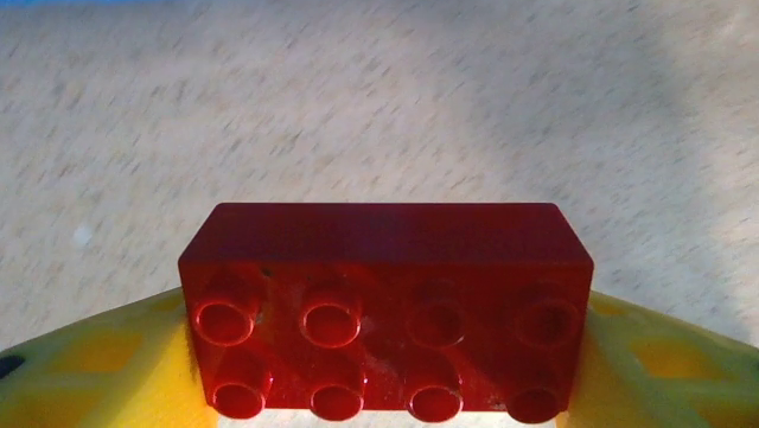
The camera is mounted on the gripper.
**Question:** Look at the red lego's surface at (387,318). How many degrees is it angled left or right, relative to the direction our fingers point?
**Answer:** Right by 1°

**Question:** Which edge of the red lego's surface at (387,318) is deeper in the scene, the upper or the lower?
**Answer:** Lower

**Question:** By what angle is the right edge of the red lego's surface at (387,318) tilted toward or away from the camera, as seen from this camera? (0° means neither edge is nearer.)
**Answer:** 0°

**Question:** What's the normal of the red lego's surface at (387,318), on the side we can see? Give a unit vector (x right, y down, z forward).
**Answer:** (-0.01, 0.46, -0.89)

